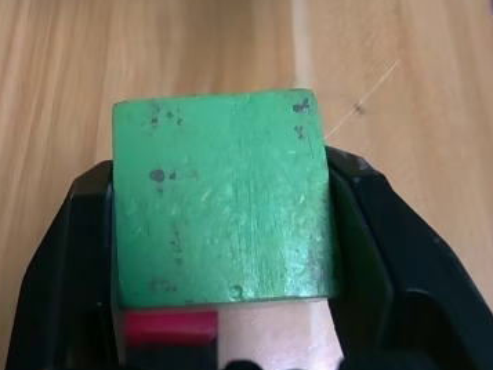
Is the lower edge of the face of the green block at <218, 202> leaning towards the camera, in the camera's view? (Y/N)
Y

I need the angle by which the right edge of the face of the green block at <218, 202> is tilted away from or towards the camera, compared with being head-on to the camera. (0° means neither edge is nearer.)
away by 4 degrees

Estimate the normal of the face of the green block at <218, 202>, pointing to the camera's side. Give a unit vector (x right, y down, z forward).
[0.12, -0.25, -0.96]

